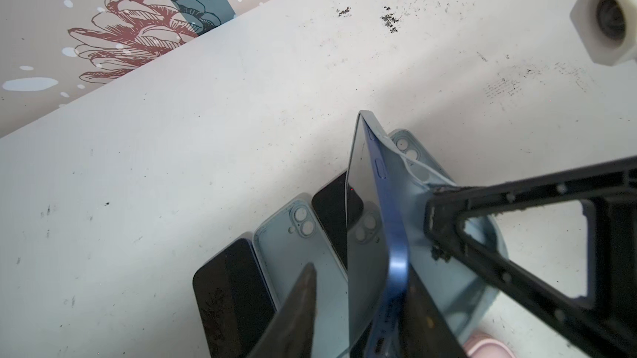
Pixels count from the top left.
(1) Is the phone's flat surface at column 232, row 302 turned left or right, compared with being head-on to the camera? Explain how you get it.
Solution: Normal (right, down, forward): (-0.27, -0.31, -0.91)
Result: Left
